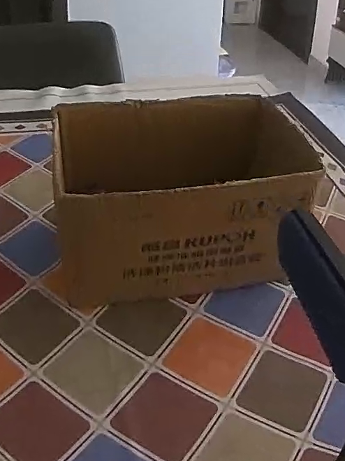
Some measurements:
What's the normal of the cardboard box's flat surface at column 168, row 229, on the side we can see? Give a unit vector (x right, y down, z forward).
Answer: [0.21, 0.70, -0.68]
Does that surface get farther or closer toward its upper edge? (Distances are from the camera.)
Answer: closer
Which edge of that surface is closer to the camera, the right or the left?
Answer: the left edge
